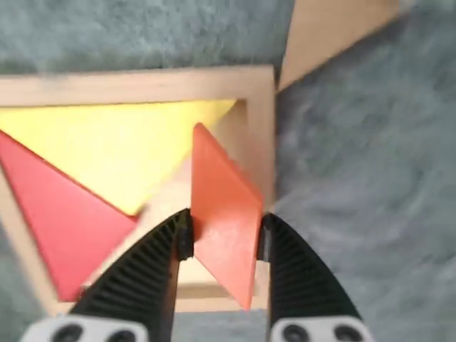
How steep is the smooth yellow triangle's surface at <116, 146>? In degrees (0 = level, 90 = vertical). 1°
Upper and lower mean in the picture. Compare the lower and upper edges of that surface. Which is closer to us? the upper edge
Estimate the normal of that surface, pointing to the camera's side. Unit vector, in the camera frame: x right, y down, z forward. (-0.02, 0.49, -0.87)
